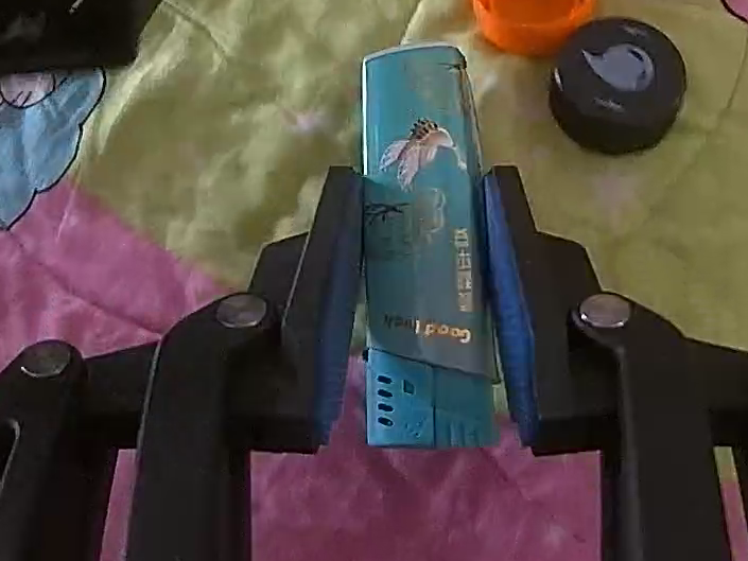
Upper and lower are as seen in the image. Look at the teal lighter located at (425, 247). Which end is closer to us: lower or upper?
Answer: lower
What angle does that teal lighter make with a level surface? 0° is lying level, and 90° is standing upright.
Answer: 3°
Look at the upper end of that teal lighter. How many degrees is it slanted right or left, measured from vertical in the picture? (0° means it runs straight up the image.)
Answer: left by 1°
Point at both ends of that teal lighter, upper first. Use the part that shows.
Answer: (421, 45) and (429, 447)
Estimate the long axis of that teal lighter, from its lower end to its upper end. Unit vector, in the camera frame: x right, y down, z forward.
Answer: (0.01, -0.98, 0.20)
